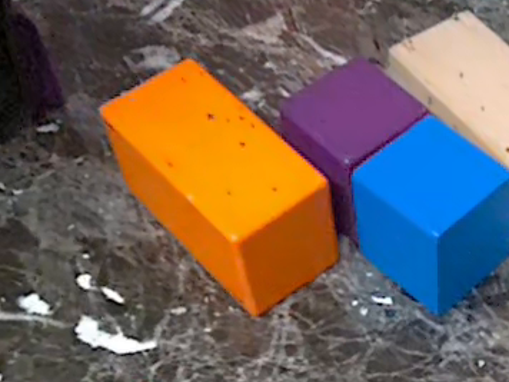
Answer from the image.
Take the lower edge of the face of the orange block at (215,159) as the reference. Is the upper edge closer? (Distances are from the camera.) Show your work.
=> Normal (right, down, forward): [-0.20, -0.66, -0.73]
Result: No
